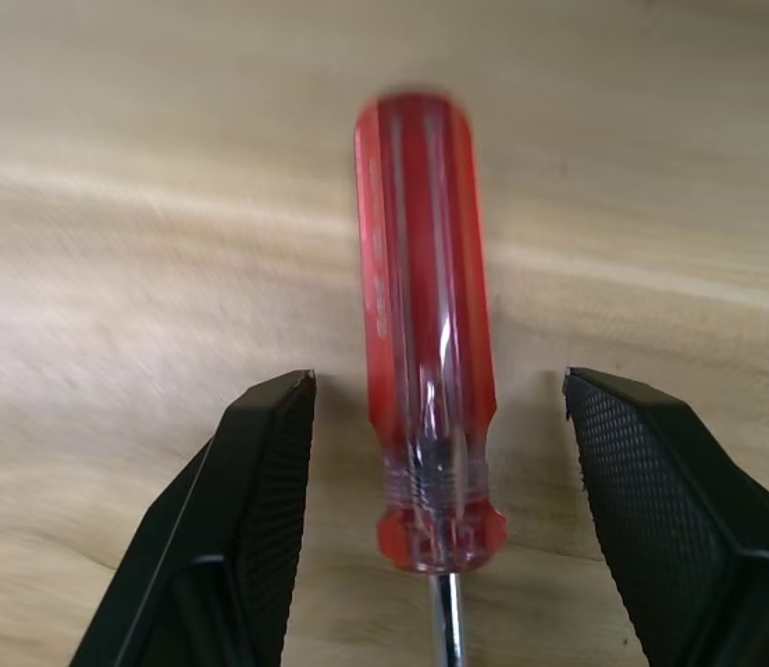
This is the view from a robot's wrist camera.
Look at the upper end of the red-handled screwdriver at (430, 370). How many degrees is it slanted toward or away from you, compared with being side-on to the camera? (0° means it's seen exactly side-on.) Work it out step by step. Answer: Ends: upper (405, 92); lower (456, 666)
Axis, lower to upper (right, down, forward): (-0.08, -0.99, 0.14)
Result: away by 5 degrees
